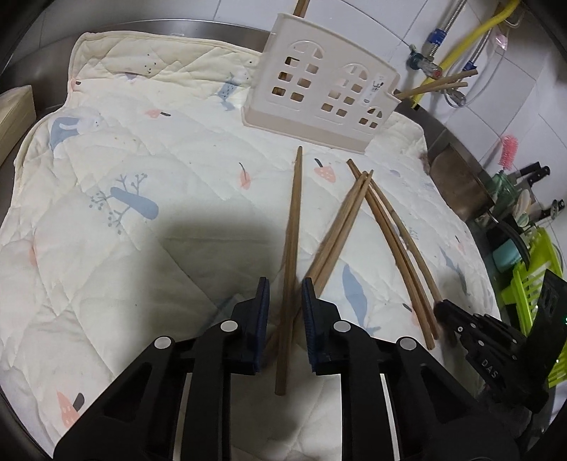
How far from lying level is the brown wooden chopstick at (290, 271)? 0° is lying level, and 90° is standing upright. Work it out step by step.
Ends: lower (279, 395); upper (299, 146)
Axis, upper to lower (right, down, forward): [-0.09, 0.78, -0.62]
Up: [0.35, -0.55, -0.76]
Result: 1 deg
